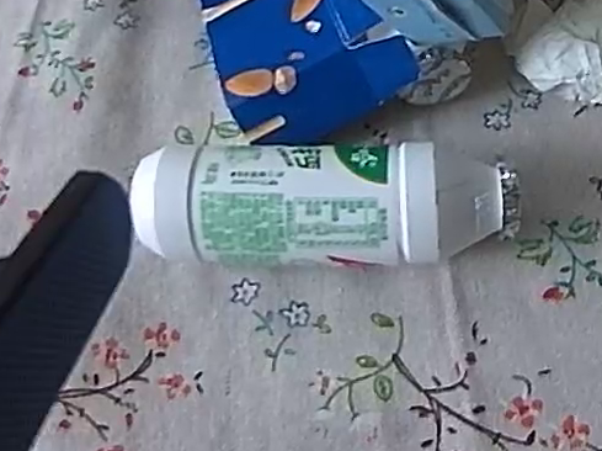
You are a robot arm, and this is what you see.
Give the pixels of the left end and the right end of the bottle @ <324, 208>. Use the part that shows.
<131, 204> and <517, 201>
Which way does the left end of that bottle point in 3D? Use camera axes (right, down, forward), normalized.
[-0.99, 0.01, 0.16]
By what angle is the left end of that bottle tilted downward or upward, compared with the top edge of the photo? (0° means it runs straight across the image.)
0 degrees
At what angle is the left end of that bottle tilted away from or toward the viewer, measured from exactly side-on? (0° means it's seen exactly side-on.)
8 degrees away
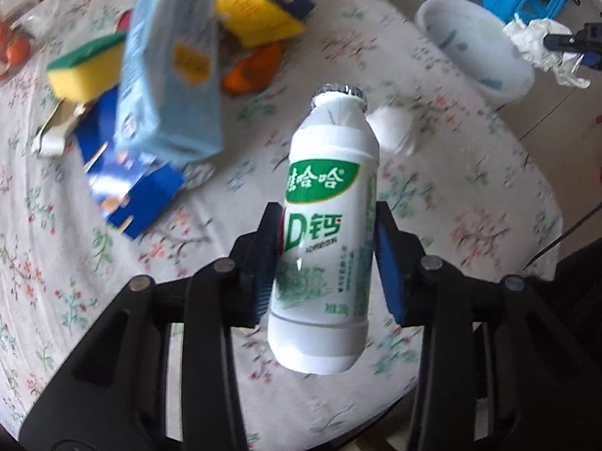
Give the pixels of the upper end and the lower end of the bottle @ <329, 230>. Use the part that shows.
<344, 84> and <312, 373>
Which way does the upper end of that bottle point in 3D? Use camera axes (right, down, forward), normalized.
[0.13, -0.99, 0.09]
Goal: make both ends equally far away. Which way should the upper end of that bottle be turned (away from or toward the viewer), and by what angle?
turn it 6 degrees toward the viewer
